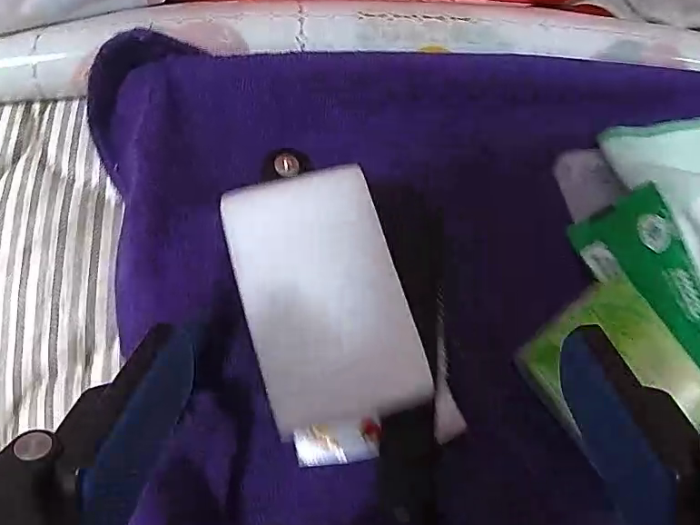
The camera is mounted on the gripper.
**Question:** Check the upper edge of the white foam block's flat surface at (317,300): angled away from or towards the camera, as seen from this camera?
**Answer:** away from the camera

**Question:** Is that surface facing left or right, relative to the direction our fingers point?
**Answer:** right

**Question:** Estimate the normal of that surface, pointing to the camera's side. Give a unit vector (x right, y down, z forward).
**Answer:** [0.14, -0.30, -0.95]

